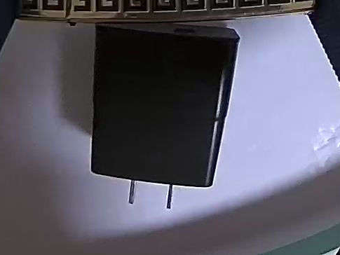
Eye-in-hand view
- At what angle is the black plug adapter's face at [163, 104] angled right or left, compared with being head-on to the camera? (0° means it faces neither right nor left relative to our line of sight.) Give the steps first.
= Normal (right, down, forward): x=-0.06, y=0.36, z=-0.93
Result: left by 4 degrees
